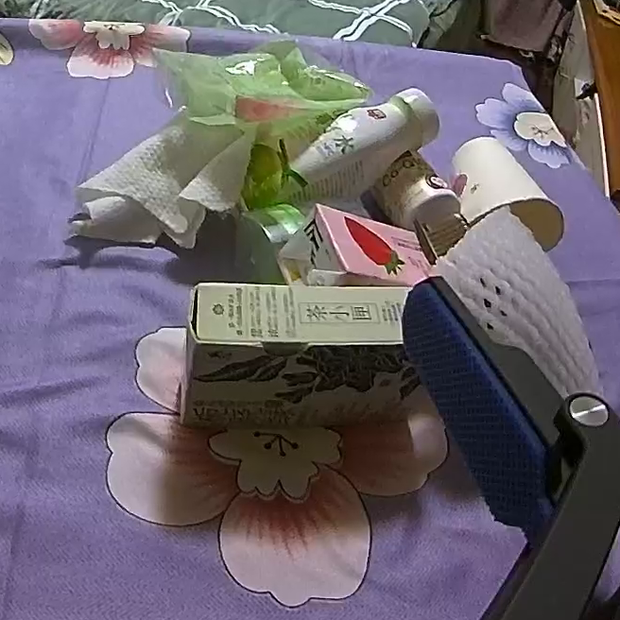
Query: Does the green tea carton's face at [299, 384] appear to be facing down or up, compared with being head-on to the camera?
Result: down
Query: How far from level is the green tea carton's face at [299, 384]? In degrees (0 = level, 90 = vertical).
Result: 90°
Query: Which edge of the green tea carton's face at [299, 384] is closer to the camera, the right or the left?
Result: the left edge
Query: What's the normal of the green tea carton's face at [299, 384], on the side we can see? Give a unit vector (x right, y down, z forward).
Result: (0.13, 0.76, -0.64)
